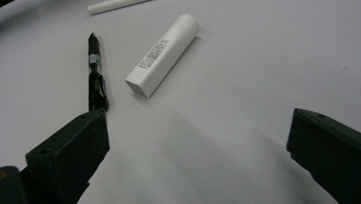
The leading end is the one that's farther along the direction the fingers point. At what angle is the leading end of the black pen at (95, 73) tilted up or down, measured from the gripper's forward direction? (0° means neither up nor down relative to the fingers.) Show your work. Ends: upper (92, 33); lower (98, 110)
Axis, lower to upper (right, down, forward): [-0.33, -0.72, 0.61]
Fingers: [-0.01, -0.31, 0.95]
Result: Up by 31°.
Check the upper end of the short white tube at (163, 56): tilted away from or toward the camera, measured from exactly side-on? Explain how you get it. Ends: upper (194, 18); lower (134, 92)
Axis, lower to upper (right, down, forward): [0.53, -0.78, 0.33]
Result: Away.
